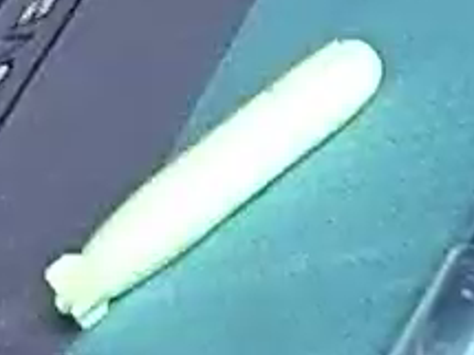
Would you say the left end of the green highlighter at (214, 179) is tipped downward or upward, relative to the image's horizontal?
downward
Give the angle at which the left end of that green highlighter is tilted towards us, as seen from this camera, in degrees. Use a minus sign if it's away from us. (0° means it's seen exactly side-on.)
7
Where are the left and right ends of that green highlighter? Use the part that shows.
(56, 310) and (378, 54)
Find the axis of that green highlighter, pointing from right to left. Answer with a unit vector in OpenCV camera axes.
[-0.80, 0.59, -0.13]
